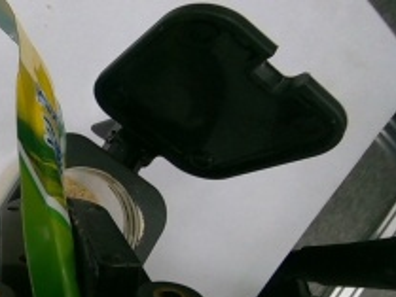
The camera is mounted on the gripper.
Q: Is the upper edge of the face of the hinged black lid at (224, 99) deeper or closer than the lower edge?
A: closer
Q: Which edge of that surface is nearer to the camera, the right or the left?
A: right
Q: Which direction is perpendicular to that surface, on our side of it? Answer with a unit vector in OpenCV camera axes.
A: (-0.35, 0.75, -0.56)
